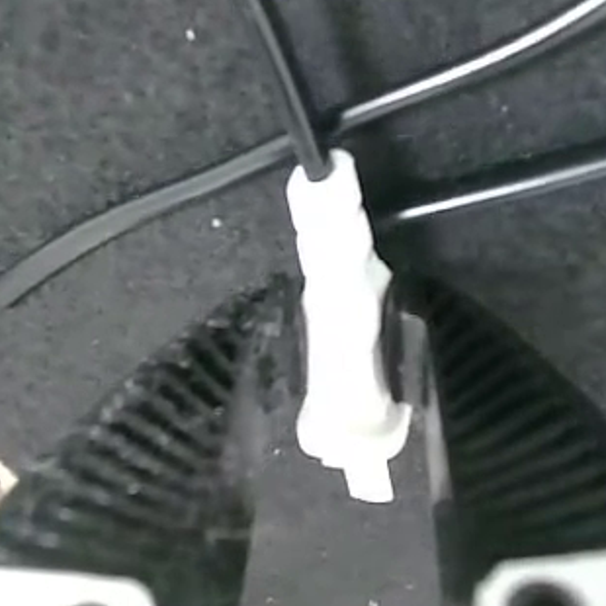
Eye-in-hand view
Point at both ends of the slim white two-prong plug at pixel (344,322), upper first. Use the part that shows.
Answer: (324,151) and (364,505)
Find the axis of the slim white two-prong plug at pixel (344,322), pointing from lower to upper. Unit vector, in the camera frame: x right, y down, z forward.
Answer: (-0.12, -0.86, -0.50)
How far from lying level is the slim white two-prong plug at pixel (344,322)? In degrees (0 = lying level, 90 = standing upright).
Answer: 12°
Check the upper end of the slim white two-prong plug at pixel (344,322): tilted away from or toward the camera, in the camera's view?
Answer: toward
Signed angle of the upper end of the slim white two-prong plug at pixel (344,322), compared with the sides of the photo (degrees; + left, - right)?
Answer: 7
